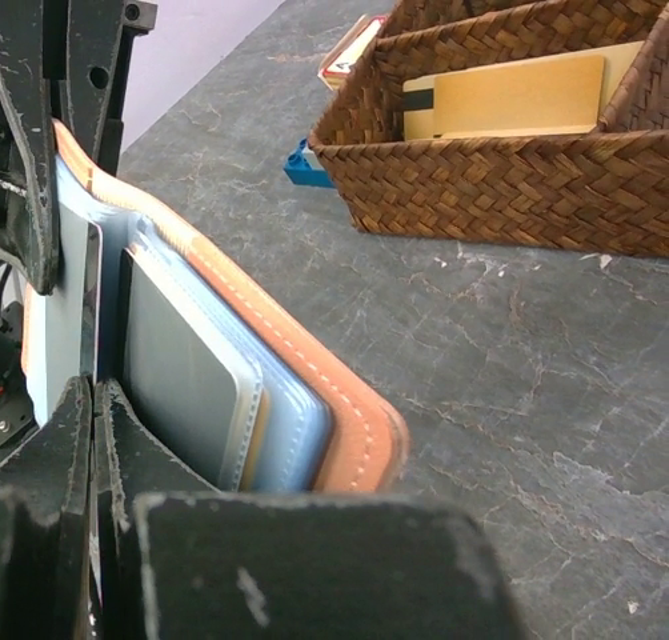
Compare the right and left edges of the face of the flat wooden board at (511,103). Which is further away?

Left

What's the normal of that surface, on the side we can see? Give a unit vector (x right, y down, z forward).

(-0.61, 0.31, -0.73)

